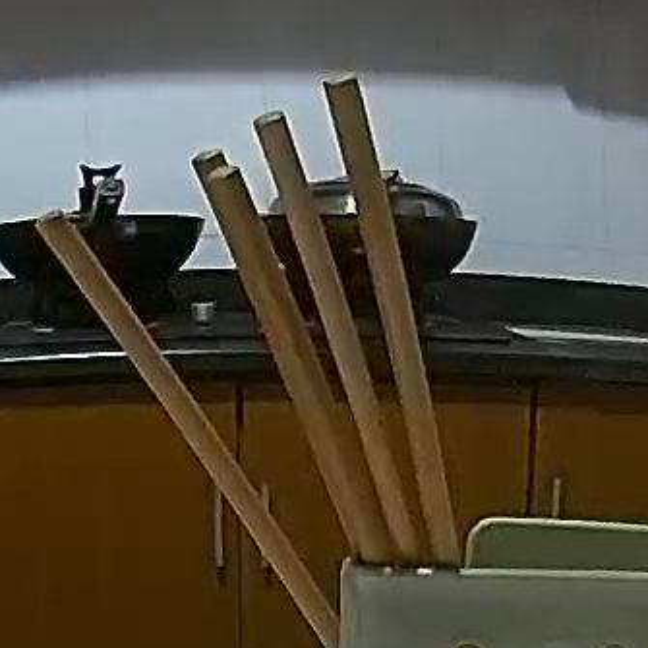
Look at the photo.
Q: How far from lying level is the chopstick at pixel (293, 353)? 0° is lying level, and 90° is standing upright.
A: 63°
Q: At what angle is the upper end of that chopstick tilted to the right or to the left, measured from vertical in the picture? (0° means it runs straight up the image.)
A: Left by 22°
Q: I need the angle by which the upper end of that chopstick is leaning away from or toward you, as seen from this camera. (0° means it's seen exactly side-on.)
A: Toward by 22°
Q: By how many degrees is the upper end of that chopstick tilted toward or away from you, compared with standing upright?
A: Toward by 19°
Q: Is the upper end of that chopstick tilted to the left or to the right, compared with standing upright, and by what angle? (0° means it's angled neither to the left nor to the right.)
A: Left by 21°
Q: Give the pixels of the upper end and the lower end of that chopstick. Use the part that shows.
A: (208, 149) and (372, 560)
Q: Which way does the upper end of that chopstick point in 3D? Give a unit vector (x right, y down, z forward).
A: [-0.32, -0.88, -0.34]
